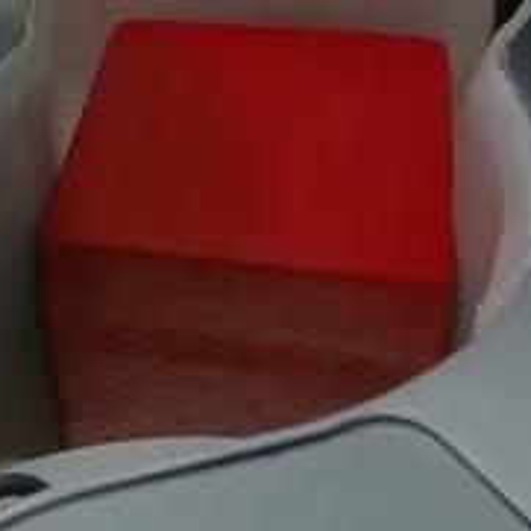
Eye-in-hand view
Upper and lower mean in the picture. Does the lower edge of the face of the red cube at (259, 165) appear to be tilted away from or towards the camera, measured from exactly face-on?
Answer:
Towards
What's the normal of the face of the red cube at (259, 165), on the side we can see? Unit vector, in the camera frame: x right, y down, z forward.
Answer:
x=0.02, y=-0.65, z=-0.76
